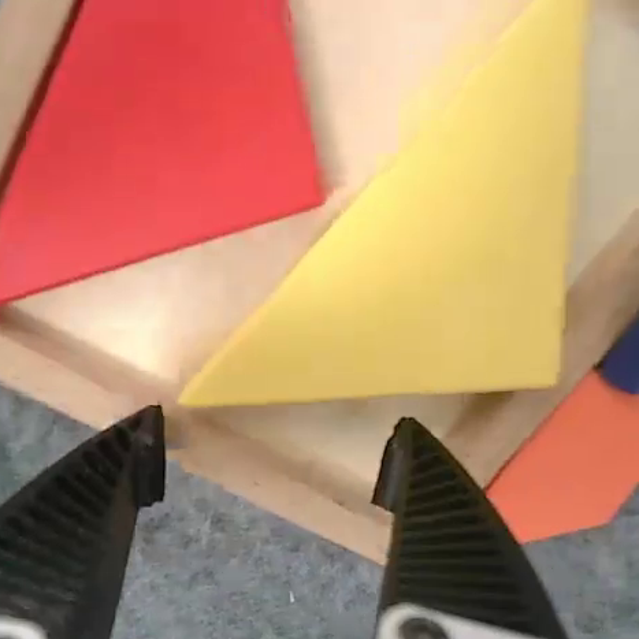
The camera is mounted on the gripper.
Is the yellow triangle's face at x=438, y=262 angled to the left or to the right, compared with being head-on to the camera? to the right
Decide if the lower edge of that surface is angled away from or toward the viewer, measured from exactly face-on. away from the viewer
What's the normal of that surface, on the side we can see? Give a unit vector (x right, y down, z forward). (0.14, 0.33, -0.93)
